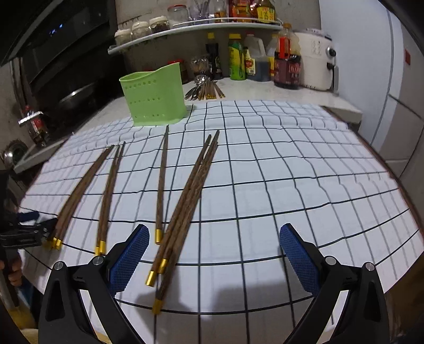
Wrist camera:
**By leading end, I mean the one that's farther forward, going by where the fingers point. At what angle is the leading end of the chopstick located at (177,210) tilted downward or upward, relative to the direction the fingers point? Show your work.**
Ends: upper (210,135); lower (148,285)
Axis, lower to upper (right, down, forward): (0.22, -0.67, 0.71)
Fingers: (0.01, -0.20, 0.98)
Result: 31° upward

